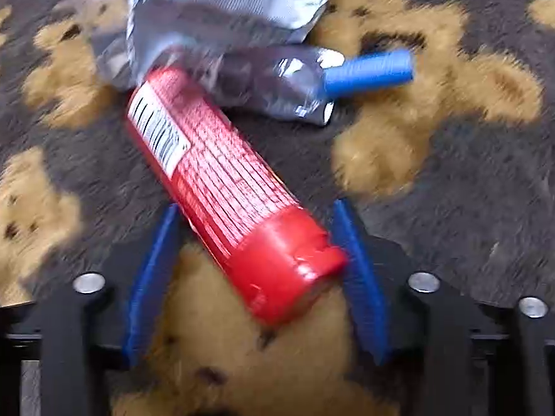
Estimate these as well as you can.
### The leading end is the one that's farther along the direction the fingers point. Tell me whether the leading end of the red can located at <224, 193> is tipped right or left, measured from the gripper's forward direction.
left

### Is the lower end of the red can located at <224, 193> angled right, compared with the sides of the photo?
yes

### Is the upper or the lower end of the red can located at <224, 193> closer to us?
the lower end

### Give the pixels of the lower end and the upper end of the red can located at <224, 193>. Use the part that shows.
<310, 304> and <143, 78>

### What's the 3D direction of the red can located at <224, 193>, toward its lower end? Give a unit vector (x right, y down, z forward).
x=0.60, y=0.74, z=-0.31

